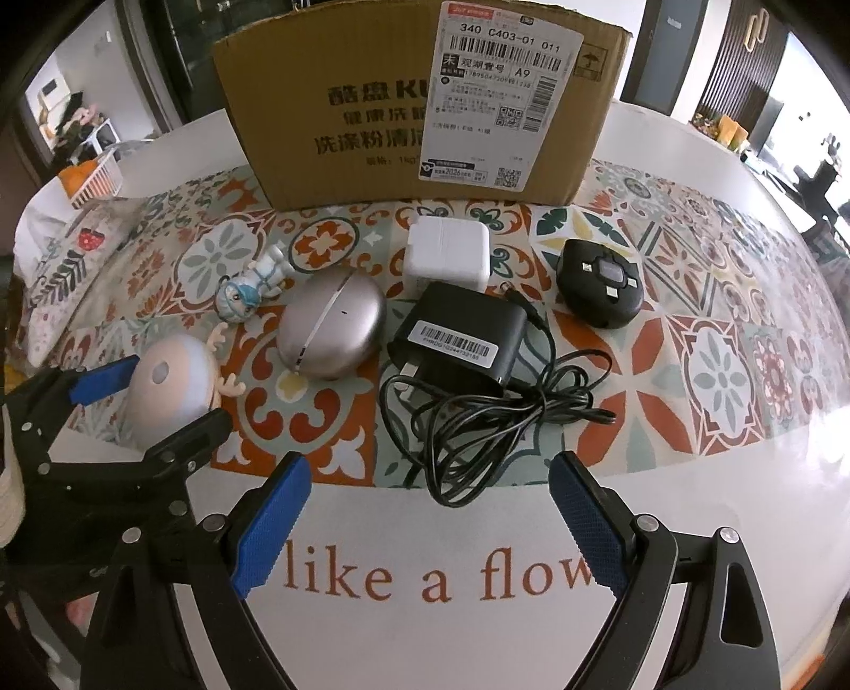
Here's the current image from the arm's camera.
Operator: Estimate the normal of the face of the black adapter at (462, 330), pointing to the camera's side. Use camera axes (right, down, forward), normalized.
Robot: [-0.08, -0.55, -0.83]
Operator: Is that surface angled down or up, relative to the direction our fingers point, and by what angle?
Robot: up by 45 degrees
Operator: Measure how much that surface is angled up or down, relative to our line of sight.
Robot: up by 36 degrees
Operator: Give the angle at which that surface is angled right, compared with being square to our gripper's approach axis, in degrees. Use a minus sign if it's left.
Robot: -6
